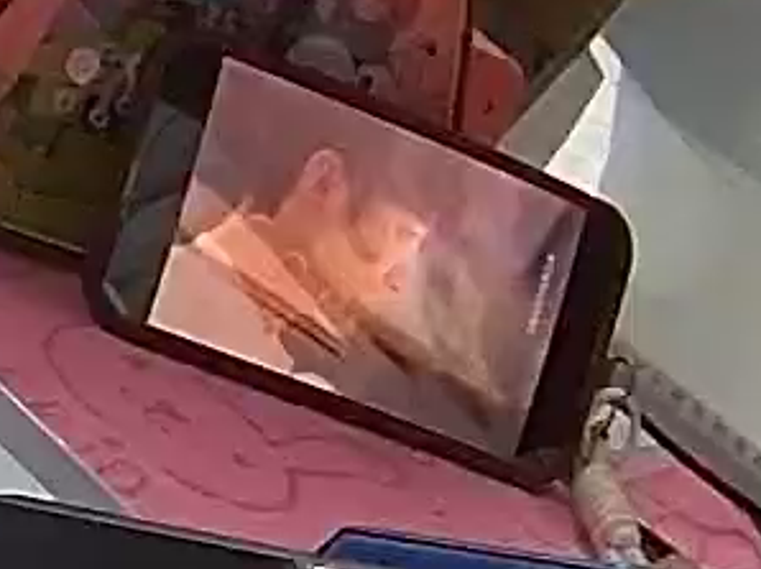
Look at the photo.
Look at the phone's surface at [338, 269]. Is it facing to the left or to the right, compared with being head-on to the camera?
To the right
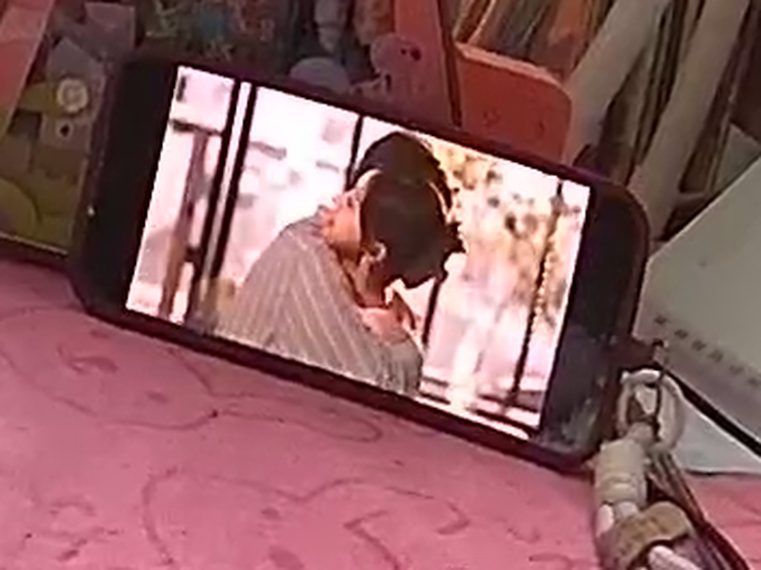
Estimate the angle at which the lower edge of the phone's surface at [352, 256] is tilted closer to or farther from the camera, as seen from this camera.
Closer to the camera by 7°
